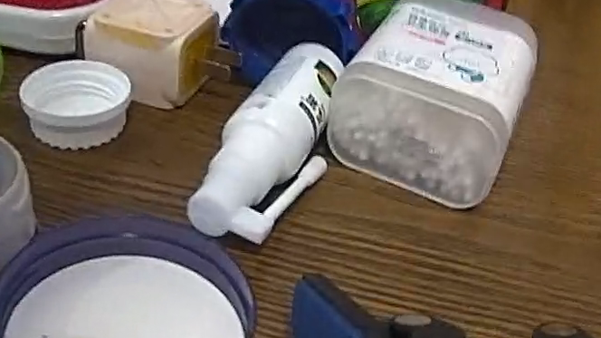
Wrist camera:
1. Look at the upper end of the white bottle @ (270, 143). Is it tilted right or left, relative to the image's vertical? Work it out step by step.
Ends: upper (319, 44); lower (219, 242)
Result: Right.
